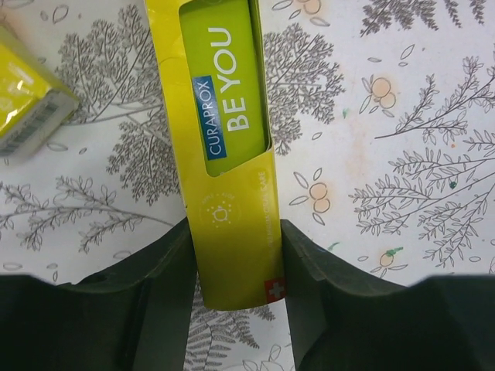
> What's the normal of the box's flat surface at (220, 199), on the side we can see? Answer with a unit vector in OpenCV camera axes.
[0.10, 0.19, -0.98]
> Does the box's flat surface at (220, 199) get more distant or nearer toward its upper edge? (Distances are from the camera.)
Nearer
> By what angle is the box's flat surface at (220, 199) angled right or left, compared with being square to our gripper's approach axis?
6° right
